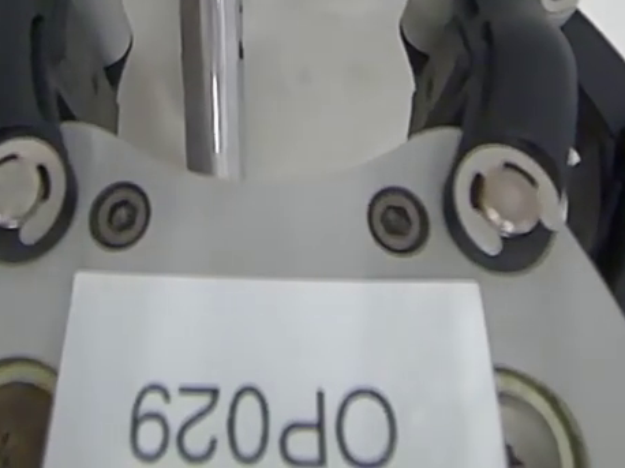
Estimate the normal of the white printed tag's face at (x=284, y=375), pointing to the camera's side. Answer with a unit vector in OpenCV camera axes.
[0.08, -0.29, -0.95]
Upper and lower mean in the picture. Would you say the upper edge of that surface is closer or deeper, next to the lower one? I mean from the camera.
deeper
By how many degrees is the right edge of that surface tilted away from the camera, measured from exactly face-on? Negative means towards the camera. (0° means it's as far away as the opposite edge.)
3
